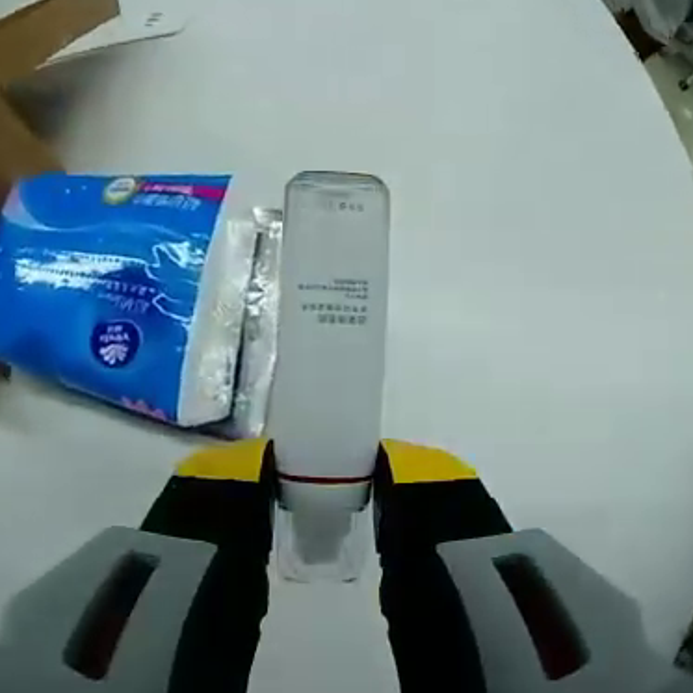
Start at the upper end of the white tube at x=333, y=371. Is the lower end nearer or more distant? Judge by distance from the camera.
more distant
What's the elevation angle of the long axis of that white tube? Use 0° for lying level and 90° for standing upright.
16°
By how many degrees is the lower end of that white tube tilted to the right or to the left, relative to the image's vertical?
left by 4°
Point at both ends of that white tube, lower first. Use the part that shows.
x=318, y=567 and x=342, y=172
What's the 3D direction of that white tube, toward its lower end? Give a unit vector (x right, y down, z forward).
x=-0.06, y=0.99, z=0.12
